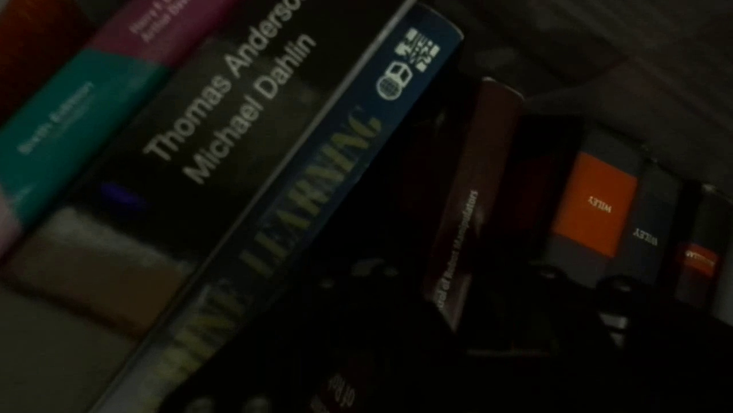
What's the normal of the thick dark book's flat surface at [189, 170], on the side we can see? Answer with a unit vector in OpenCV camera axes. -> [0.24, -0.05, -0.97]
